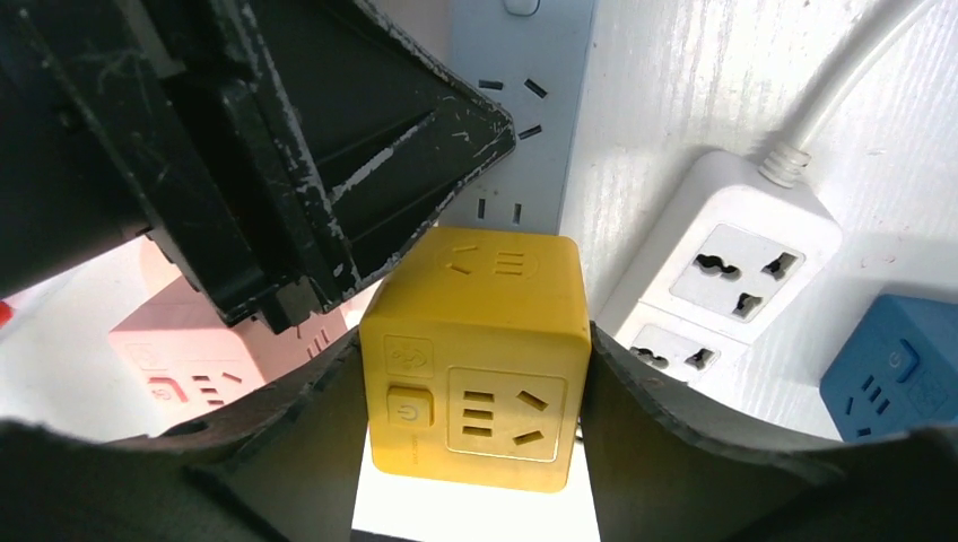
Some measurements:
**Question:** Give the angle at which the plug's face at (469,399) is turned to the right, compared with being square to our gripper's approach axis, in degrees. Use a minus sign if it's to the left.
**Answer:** -6

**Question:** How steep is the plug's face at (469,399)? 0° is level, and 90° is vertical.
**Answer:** 11°

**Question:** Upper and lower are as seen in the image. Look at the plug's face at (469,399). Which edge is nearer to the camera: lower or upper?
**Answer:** Upper

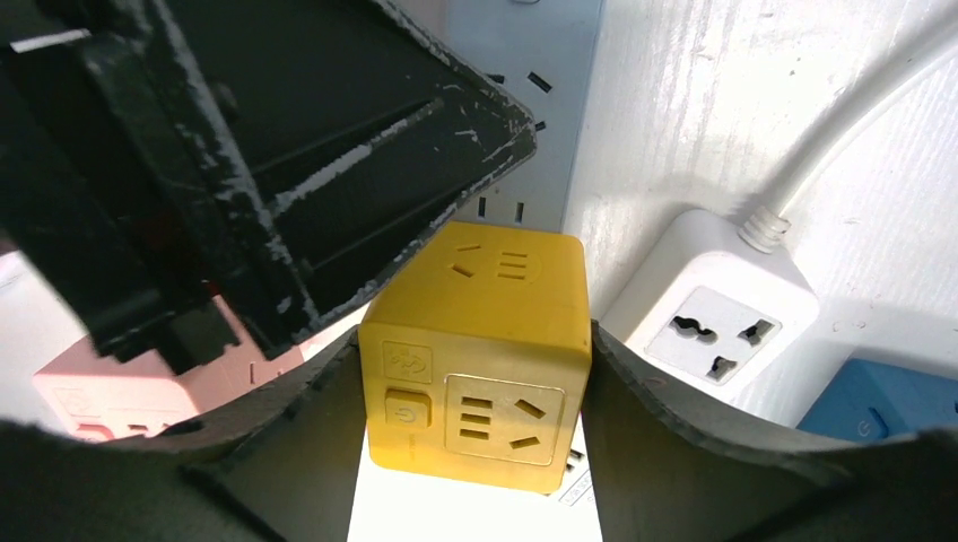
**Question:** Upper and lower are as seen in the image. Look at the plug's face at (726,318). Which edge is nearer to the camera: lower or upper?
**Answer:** Upper

